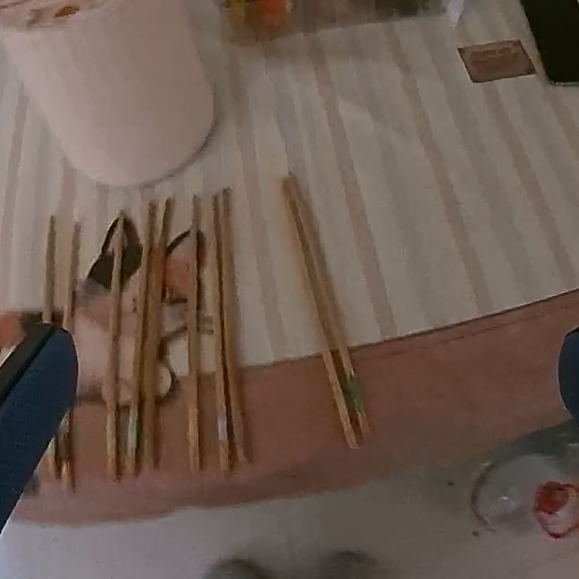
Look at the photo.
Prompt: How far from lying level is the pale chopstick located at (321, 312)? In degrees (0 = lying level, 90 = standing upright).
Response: 1°.

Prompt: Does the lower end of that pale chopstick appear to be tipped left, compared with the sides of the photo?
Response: No.

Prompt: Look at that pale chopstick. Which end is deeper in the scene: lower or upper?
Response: Upper.

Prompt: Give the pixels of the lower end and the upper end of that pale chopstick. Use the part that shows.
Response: (353, 448) and (290, 174)

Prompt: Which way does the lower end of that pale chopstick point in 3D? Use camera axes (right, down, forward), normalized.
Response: x=0.19, y=0.92, z=-0.33

